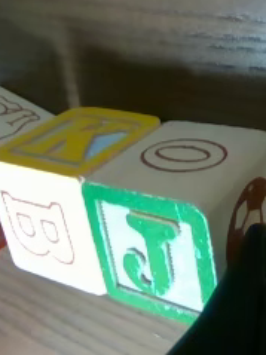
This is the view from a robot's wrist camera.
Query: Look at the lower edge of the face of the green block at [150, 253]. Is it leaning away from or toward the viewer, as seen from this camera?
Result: away from the viewer
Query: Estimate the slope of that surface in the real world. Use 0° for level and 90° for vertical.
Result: 2°
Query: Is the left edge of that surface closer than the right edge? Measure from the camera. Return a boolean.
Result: false
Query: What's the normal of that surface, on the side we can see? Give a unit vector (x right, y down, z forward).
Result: [-0.60, 0.47, -0.65]
